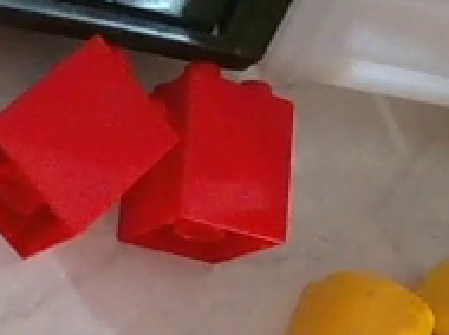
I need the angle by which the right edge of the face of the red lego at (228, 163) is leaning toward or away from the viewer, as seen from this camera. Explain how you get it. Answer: Normal (right, down, forward): (0.56, -0.25, -0.79)
Result: away from the viewer by 36°
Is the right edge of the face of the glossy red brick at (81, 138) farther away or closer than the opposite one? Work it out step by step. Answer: Normal (right, down, forward): (0.57, -0.24, -0.79)
Result: farther away
